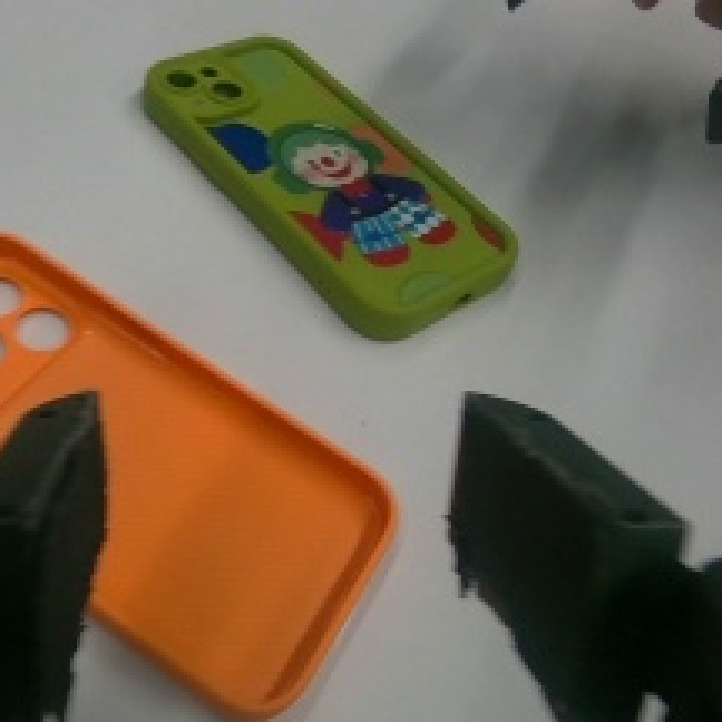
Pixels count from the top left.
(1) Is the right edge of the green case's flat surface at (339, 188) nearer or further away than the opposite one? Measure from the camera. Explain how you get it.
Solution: Normal (right, down, forward): [0.29, -0.60, -0.74]
Result: further away
